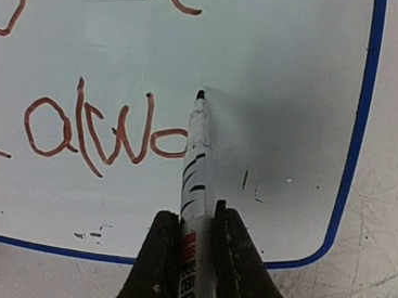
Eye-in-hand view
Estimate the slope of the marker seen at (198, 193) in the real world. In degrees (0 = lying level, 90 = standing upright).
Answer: 27°
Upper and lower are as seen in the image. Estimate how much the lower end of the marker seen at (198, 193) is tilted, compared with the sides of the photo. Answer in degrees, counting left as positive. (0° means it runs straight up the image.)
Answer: 1
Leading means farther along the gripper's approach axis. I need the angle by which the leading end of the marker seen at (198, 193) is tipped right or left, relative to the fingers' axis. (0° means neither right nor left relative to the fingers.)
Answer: 1° right
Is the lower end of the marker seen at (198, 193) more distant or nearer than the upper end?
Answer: nearer
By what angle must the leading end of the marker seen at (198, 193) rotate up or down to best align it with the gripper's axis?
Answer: turn it 6° up
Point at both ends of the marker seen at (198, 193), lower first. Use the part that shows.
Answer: (196, 297) and (200, 90)
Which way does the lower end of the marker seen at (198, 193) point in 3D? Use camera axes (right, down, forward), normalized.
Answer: [-0.01, 0.60, -0.80]
